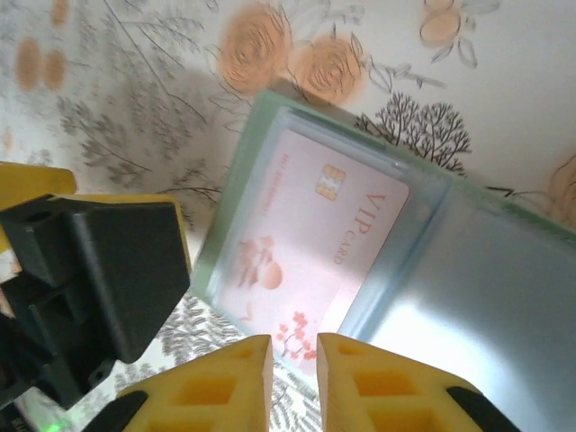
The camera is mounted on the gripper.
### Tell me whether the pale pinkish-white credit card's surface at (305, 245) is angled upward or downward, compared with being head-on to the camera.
down

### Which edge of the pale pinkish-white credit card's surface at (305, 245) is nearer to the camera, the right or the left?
the right edge

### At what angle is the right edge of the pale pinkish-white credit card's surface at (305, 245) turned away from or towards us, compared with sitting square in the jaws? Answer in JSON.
{"direction": "towards", "degrees": 30}

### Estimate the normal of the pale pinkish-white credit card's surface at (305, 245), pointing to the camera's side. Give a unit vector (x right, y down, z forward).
[-0.51, 0.07, -0.86]

